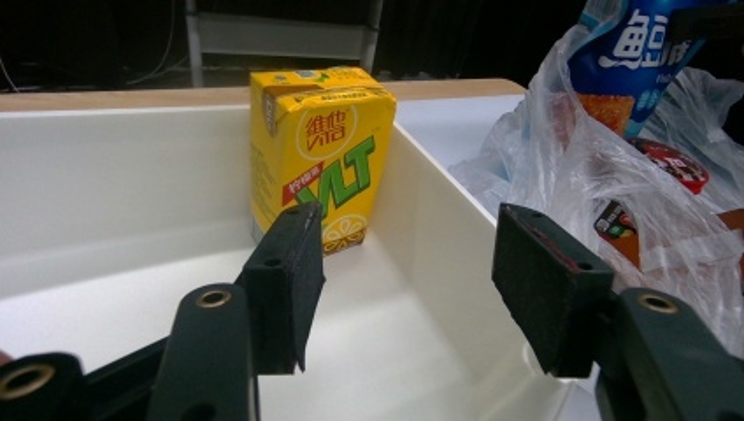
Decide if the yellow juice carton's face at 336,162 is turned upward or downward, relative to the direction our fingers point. down
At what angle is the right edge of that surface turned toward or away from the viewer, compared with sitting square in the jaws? away by 34°
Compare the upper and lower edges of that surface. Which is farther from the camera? lower
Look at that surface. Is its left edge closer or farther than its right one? closer
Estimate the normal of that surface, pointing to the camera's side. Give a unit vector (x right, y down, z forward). x=0.56, y=0.59, z=-0.58
